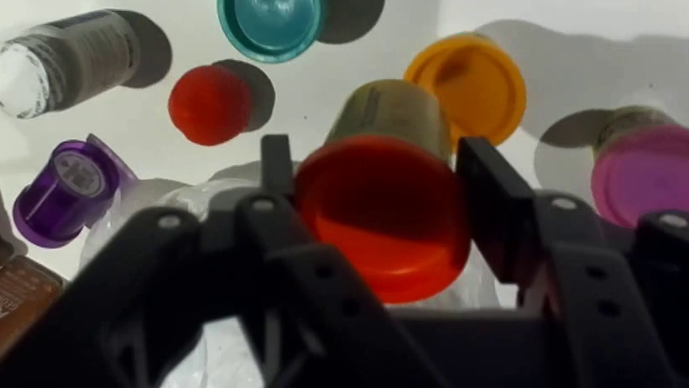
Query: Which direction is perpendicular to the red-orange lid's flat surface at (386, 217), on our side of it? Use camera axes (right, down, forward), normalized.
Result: (-0.09, 0.30, -0.95)
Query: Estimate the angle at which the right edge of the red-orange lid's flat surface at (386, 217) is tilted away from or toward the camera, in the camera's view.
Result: Toward the camera by 2°
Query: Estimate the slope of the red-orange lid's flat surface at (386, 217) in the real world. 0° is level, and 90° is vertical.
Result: 11°
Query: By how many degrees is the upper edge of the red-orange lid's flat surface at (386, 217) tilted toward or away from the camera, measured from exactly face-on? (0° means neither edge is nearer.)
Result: Toward the camera by 20°
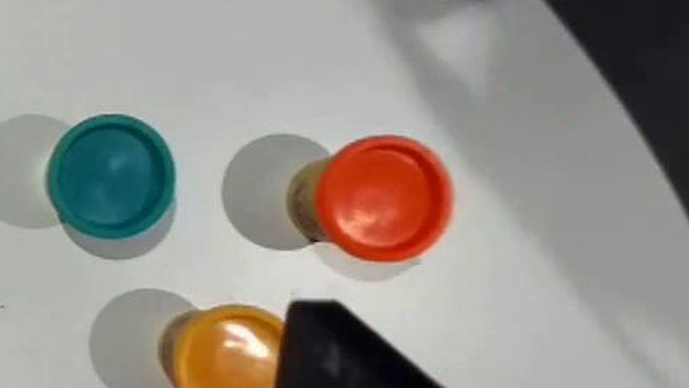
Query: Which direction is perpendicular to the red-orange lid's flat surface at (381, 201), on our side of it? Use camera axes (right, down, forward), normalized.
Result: (0.32, -0.10, -0.94)
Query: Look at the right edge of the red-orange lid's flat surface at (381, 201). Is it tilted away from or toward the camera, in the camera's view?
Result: Away from the camera
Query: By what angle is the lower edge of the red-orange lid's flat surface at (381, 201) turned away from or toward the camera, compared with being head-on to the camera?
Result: Toward the camera by 6°
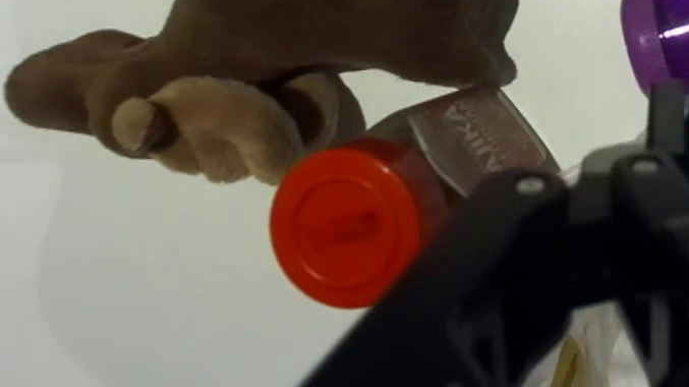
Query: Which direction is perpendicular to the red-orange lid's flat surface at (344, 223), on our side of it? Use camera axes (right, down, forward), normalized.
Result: (-0.44, 0.22, -0.87)
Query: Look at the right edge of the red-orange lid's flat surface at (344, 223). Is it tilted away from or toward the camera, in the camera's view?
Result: Toward the camera
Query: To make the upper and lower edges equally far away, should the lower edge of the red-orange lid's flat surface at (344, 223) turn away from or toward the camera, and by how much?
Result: Turn it toward the camera by 17°
